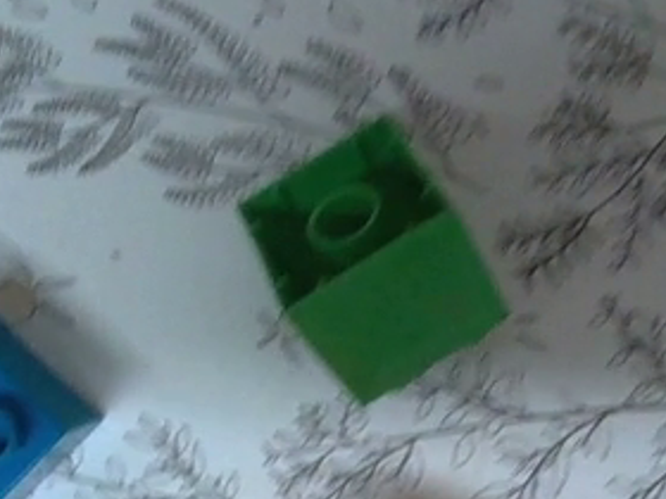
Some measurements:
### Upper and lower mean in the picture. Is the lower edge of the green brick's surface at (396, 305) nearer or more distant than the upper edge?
more distant

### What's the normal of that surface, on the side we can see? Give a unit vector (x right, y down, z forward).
x=0.29, y=0.56, z=-0.78

